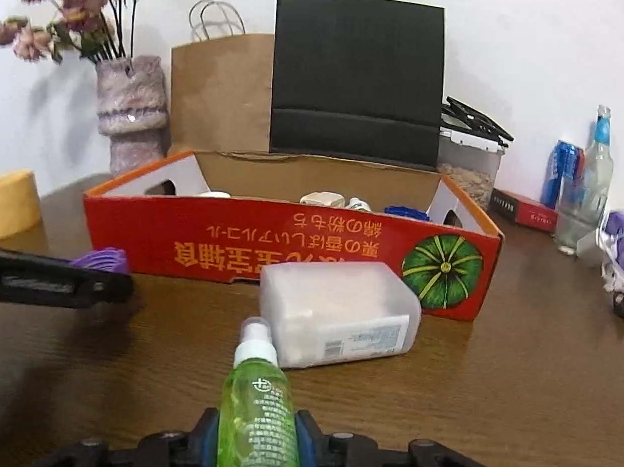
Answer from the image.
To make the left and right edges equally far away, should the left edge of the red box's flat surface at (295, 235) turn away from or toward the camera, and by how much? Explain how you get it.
Normal (right, down, forward): x=-0.14, y=0.36, z=-0.92
Result: Turn it toward the camera by 11 degrees.
